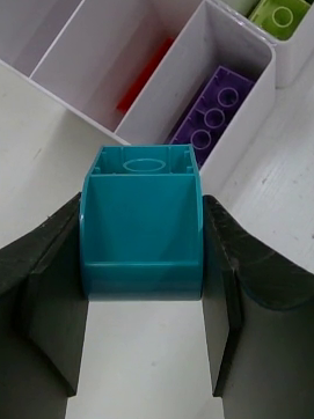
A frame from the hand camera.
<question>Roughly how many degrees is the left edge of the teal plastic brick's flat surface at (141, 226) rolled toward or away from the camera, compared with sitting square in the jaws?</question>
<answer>0°</answer>
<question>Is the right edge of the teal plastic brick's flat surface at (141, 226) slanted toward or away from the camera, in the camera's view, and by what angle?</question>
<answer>3° toward</answer>
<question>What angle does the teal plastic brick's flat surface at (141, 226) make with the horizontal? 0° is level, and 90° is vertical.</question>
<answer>14°</answer>
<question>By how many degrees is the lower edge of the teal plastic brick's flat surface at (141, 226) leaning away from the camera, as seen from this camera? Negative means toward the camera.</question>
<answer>-3</answer>
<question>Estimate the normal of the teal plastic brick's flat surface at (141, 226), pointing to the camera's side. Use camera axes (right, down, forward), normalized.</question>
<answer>[-0.02, -0.09, -1.00]</answer>
